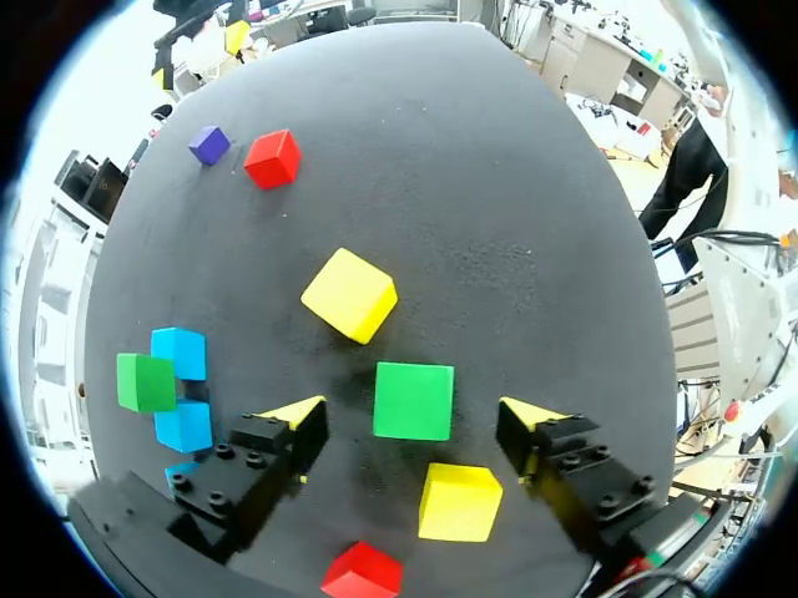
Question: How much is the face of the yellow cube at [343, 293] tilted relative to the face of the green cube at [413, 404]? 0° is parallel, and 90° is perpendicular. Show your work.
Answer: Normal (right, down, forward): [-0.09, -0.29, -0.95]
Other normal: [-0.08, -0.29, -0.96]
Result: 1°

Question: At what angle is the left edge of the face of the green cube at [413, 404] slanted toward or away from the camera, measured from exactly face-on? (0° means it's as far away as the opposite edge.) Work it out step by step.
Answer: Normal (right, down, forward): [-0.08, -0.29, -0.96]
Result: 1° away

